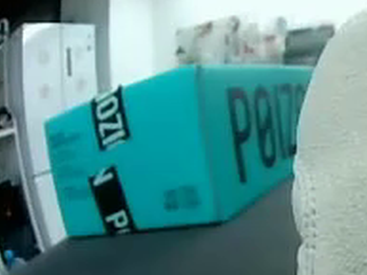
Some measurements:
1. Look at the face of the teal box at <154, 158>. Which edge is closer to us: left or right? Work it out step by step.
Normal (right, down, forward): [-0.56, 0.17, -0.81]
Result: Right
